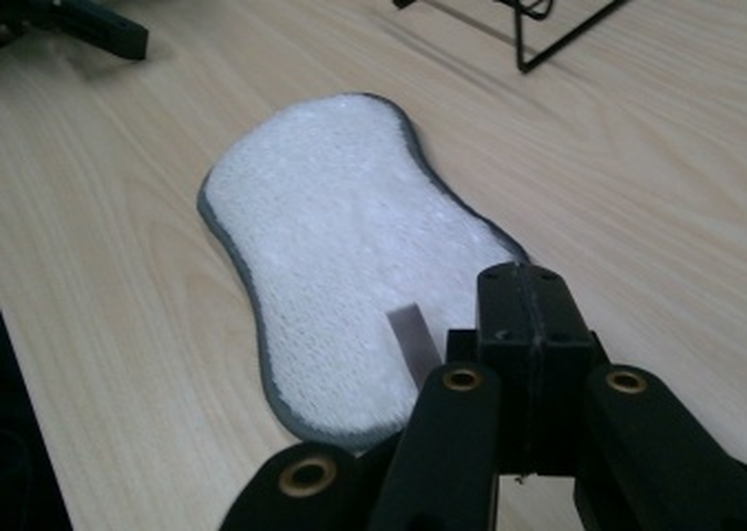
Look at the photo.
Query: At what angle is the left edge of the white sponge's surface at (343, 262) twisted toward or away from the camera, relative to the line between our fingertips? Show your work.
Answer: Normal (right, down, forward): [-0.29, -0.52, -0.80]
Line between the fingertips: [0.98, 0.01, -0.19]
Result: 8° away from the camera
